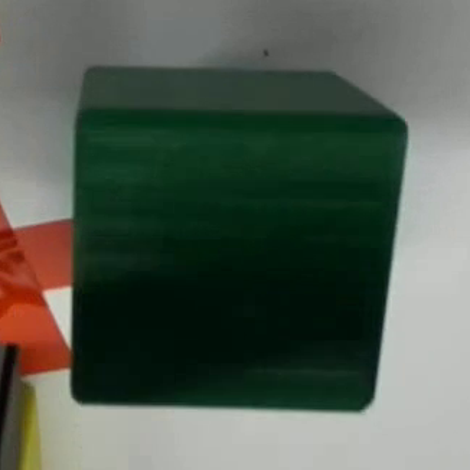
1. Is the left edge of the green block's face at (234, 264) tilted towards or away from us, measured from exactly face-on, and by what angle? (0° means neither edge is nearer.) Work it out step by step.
Normal (right, down, forward): (0.09, 0.31, -0.95)
Result: towards by 5 deg
